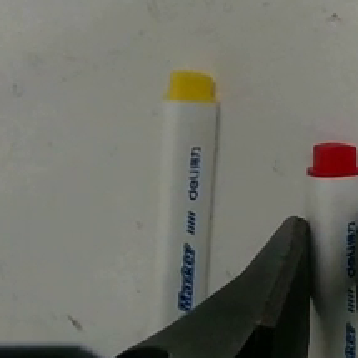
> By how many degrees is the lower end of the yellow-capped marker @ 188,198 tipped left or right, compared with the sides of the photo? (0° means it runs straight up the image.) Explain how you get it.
Ends: lower 180,329; upper 195,71
Result: Left by 3°
